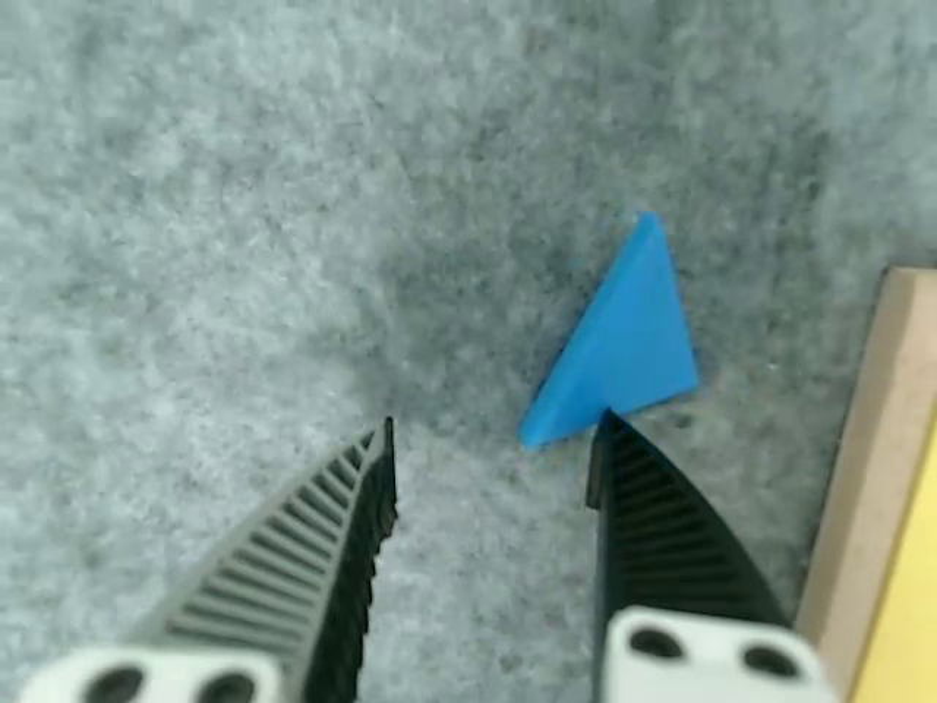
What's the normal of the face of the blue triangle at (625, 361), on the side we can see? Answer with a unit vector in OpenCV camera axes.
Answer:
x=0.17, y=0.34, z=-0.92
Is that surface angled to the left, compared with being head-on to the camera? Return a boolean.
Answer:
false
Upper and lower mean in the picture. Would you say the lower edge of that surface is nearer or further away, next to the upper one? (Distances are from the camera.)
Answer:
further away
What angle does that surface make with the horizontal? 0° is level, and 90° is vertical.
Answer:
8 degrees
